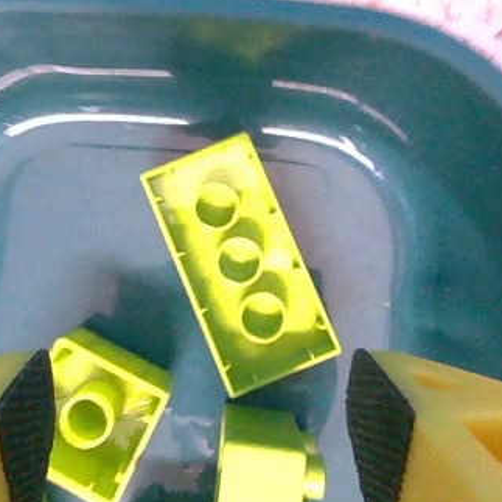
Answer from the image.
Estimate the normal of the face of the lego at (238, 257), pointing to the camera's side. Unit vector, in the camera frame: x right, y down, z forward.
x=0.03, y=0.11, z=-0.99
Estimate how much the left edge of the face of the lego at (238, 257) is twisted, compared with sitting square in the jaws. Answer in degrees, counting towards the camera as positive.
-3
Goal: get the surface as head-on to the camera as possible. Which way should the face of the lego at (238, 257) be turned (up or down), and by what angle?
Turn it up by 7°.
